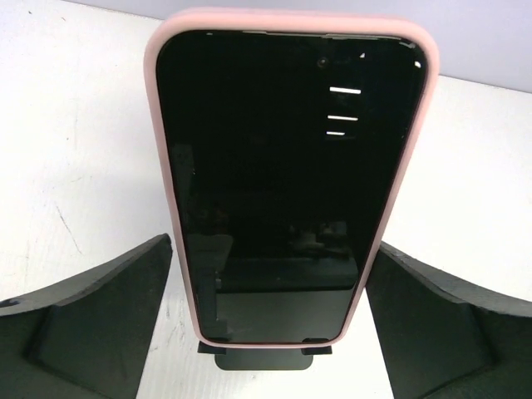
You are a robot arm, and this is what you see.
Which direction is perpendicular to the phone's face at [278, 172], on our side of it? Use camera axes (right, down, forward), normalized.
[-0.01, 0.62, -0.79]
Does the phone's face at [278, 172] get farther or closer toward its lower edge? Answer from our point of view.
Farther
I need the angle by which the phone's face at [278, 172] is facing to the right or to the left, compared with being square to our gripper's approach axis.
0°
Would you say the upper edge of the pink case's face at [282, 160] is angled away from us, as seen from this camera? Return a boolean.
False
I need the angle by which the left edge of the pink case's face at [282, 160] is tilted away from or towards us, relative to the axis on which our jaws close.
0°
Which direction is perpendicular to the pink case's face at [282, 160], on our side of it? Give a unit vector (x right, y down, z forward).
[-0.01, 0.62, -0.79]
